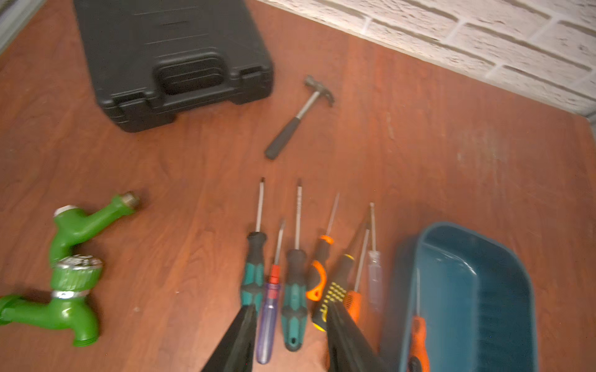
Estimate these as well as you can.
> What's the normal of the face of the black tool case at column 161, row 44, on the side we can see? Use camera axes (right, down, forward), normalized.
(0.17, -0.28, -0.95)
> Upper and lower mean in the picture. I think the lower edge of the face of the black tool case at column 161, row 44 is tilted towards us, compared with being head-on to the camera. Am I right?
yes
